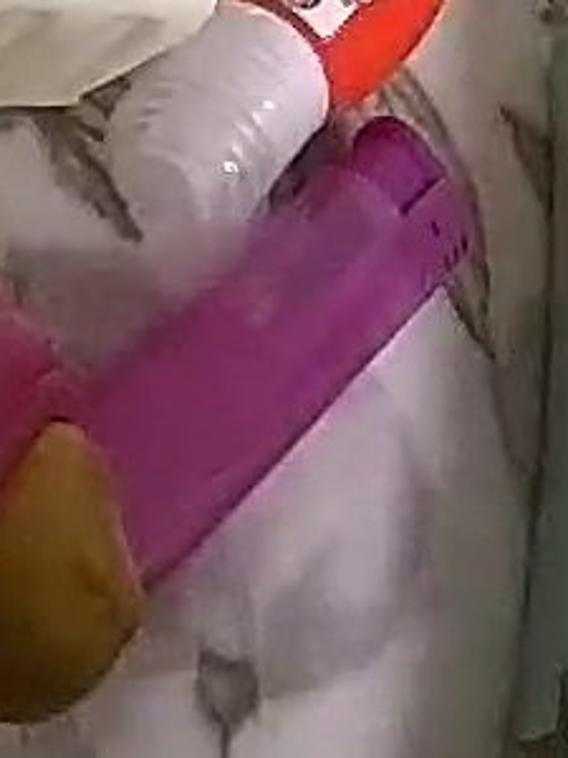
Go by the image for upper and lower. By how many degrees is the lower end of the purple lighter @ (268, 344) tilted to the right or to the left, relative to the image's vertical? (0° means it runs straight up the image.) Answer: Left by 39°.
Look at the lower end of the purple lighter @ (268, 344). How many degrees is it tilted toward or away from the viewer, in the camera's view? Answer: Toward by 41°.
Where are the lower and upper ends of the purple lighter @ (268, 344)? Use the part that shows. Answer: (101, 542) and (428, 143)
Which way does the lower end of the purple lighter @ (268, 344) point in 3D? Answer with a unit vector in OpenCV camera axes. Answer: [-0.50, 0.59, -0.63]
